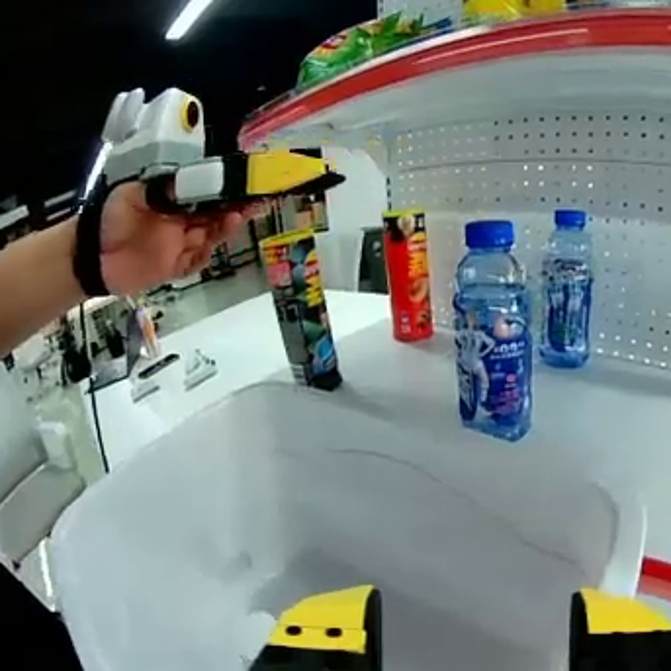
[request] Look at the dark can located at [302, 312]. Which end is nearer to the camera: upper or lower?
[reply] the upper end
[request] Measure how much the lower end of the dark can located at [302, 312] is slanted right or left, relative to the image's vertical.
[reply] right by 13 degrees
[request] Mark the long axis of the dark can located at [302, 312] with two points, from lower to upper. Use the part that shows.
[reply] [322, 391] and [286, 232]
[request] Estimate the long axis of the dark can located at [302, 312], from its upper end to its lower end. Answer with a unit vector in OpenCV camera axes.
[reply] (0.21, 0.92, 0.32)
